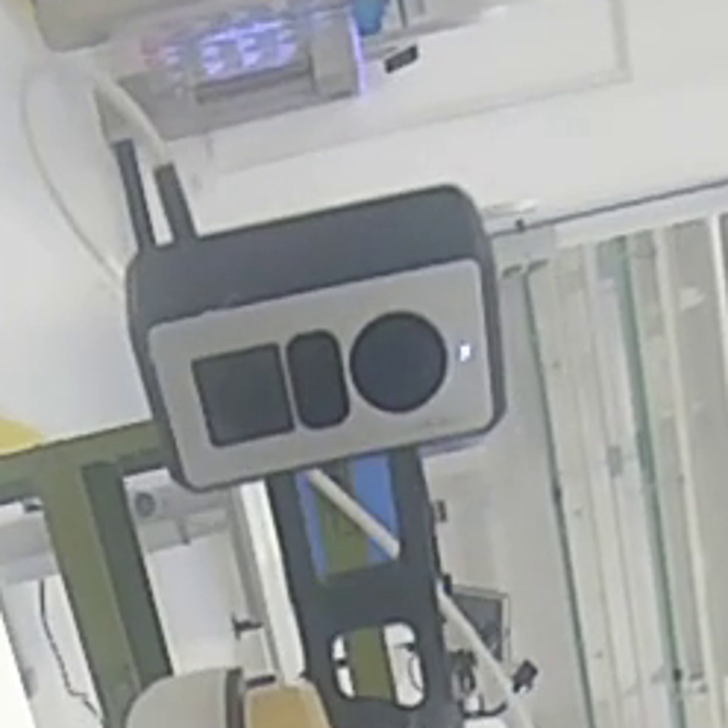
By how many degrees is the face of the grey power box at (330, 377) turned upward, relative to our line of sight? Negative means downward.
-22

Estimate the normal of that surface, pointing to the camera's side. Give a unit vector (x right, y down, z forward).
x=0.02, y=0.37, z=-0.93

